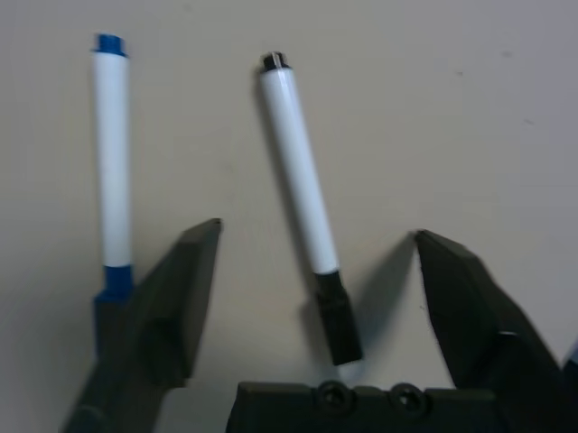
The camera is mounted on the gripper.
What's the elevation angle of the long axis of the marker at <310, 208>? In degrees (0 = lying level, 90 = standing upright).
2 degrees
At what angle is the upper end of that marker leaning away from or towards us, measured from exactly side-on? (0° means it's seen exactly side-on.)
towards by 11 degrees
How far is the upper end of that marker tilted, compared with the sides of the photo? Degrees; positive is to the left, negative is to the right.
14
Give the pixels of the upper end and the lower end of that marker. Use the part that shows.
<270, 52> and <349, 362>
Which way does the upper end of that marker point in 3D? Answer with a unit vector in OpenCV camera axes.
[-0.25, -0.95, -0.17]
